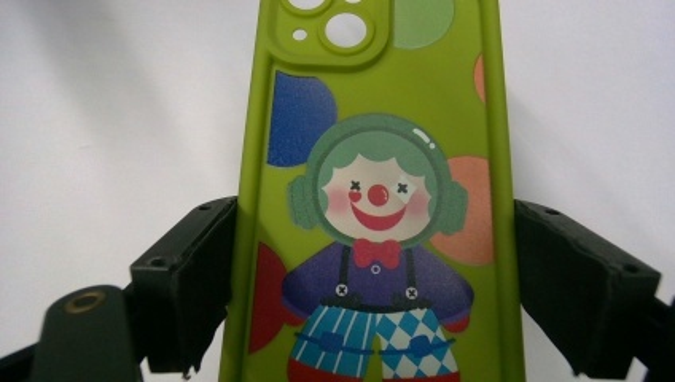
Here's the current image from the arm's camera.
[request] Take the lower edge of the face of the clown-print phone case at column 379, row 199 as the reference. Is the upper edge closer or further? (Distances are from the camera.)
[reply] Further.
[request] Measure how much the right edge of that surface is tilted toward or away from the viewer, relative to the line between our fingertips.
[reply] Toward by 1°.
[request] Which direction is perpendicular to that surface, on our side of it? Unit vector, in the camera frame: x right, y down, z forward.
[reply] (-0.01, -0.19, -0.98)
